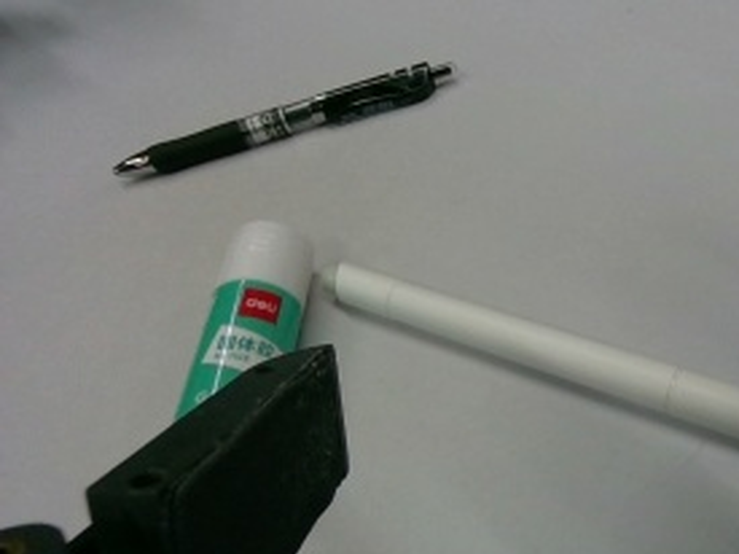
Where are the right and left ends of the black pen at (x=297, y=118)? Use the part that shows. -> (x=455, y=73) and (x=114, y=171)
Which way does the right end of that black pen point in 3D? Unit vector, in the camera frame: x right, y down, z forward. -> (0.93, -0.33, -0.15)
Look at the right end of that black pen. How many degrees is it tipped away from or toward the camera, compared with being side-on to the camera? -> 10° toward
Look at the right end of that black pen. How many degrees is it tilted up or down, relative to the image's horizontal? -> 16° up
